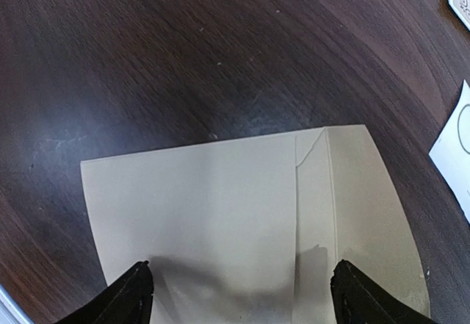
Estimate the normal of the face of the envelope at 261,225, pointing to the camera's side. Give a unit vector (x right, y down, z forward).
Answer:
x=0.06, y=0.06, z=-1.00
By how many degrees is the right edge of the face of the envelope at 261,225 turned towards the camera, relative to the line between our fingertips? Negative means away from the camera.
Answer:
-5
